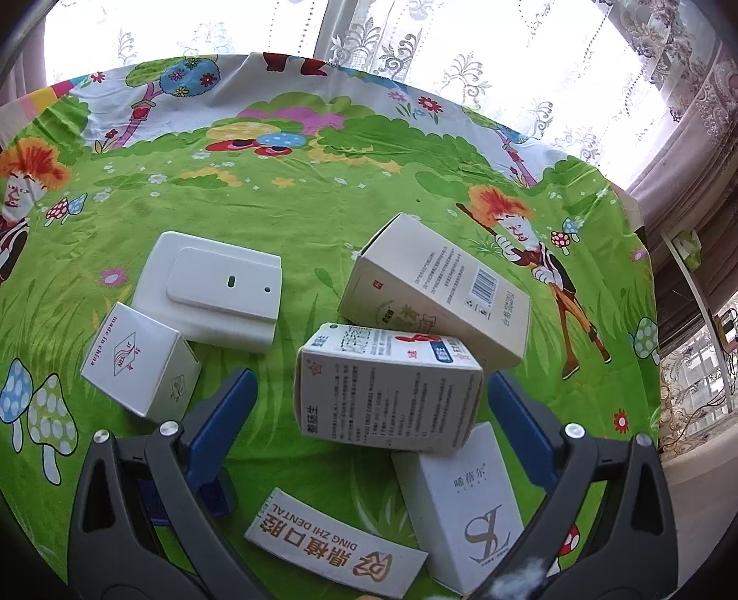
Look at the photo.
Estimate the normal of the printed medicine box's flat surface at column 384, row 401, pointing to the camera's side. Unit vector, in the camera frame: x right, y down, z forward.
(-0.08, 0.16, -0.98)
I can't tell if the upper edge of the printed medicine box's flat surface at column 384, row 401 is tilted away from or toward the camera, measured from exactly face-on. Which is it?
toward
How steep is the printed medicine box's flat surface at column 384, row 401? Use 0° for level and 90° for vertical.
47°
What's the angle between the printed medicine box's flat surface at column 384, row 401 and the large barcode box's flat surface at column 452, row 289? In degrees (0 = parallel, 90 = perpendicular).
48°
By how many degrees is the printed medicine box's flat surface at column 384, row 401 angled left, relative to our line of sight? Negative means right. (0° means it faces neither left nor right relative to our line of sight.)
1
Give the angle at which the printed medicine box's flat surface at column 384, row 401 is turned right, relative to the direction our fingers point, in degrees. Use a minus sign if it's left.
-4
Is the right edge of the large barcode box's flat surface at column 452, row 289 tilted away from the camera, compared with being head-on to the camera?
yep
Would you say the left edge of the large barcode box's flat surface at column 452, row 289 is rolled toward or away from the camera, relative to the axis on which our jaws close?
toward
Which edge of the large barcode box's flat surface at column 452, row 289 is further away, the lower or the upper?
upper
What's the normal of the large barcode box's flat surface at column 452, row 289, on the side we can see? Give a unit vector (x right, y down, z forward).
(0.28, -0.54, -0.79)
